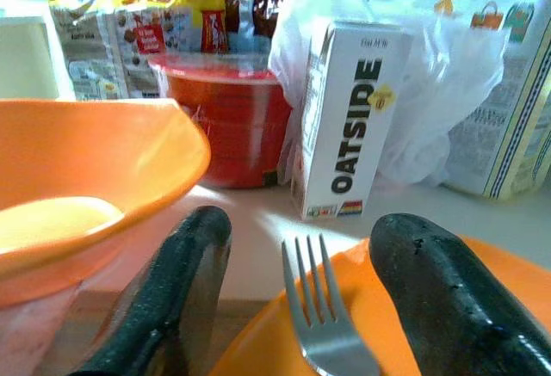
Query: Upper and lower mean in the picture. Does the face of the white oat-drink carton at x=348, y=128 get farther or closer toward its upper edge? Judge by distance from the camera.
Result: Closer
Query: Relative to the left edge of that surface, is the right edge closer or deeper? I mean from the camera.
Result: Deeper
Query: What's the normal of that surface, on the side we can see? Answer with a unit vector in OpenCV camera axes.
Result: (0.18, 0.52, -0.83)
